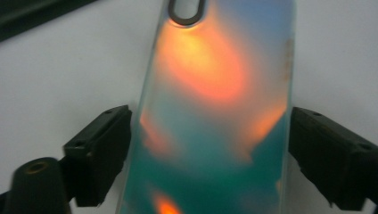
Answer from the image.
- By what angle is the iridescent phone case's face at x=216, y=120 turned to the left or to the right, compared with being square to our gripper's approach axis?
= 1 deg to the left
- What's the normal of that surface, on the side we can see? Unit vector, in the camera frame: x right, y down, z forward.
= x=0.00, y=-0.20, z=-0.98
